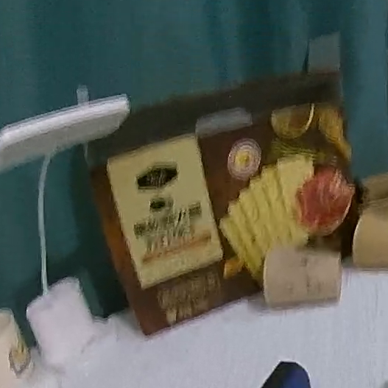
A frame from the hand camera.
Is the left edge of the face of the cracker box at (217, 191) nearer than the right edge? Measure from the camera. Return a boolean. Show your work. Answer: Normal (right, down, forward): (0.16, 0.19, -0.97)
Result: true
